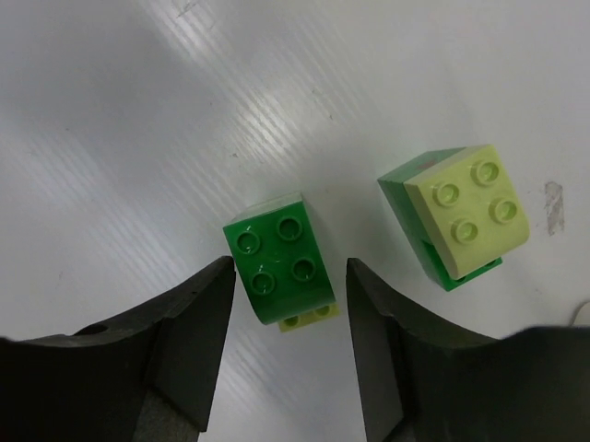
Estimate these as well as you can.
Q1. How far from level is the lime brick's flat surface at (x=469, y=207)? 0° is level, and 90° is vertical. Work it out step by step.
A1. Normal (right, down, forward): x=-0.01, y=0.14, z=-0.99
Up: x=0.00, y=0.15, z=-0.99
Result: 1 deg

